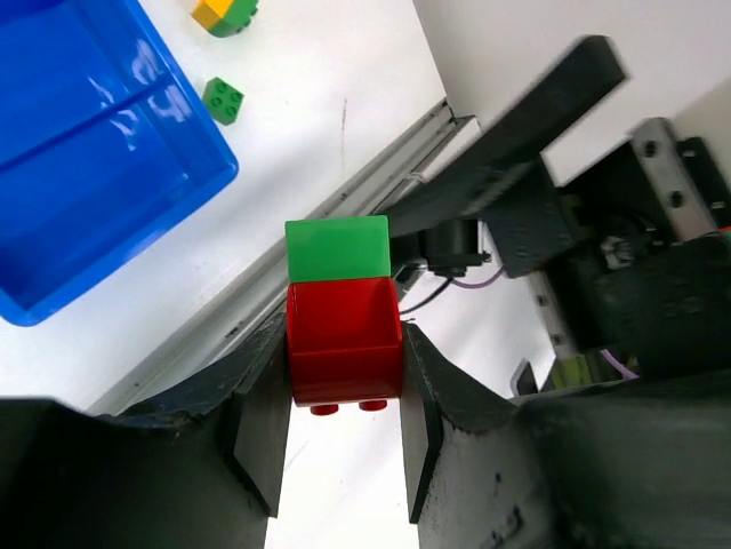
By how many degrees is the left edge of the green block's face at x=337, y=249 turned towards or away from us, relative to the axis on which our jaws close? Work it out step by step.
Normal (right, down, forward): x=0.05, y=0.05, z=-1.00
Line between the fingertips: x=1.00, y=0.01, z=-0.01
Result: Towards us by 3 degrees
